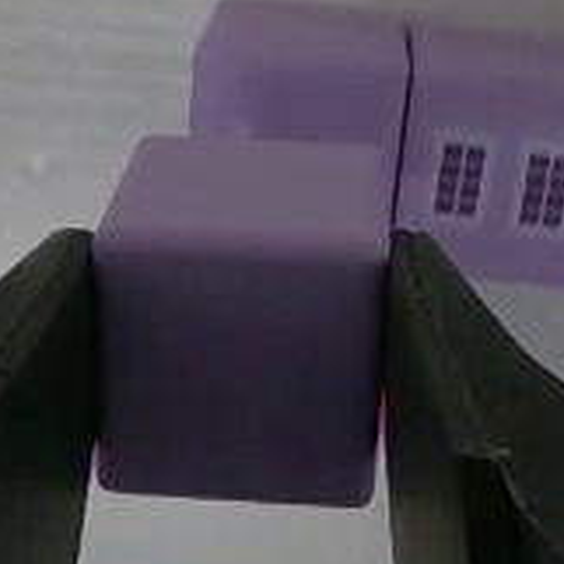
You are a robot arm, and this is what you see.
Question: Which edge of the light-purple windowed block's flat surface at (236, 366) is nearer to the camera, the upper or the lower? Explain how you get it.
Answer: Normal (right, down, forward): [-0.09, 0.41, -0.91]
Result: Upper

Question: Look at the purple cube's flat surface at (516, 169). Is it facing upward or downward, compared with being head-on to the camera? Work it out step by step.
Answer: Normal (right, down, forward): [-0.05, 0.40, -0.92]
Result: Down

